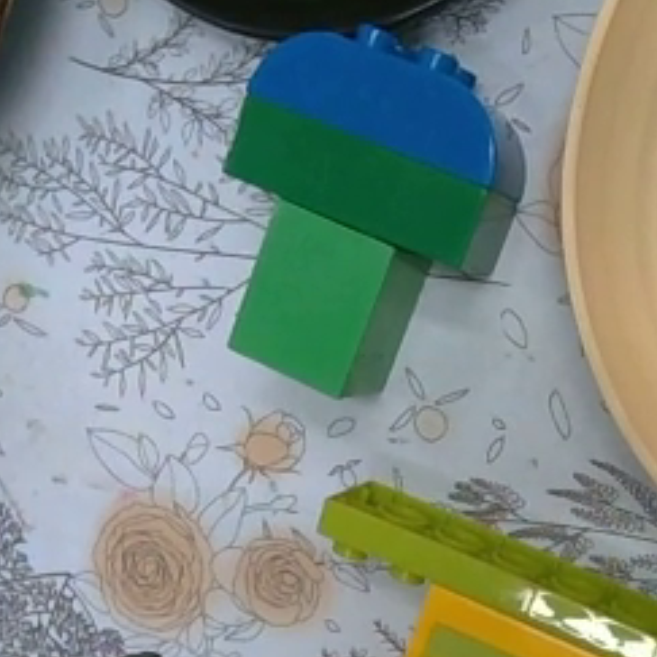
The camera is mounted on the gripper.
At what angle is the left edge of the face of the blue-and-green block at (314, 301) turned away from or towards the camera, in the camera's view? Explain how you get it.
Normal (right, down, forward): [-0.38, 0.01, -0.93]
Result: away from the camera by 23 degrees
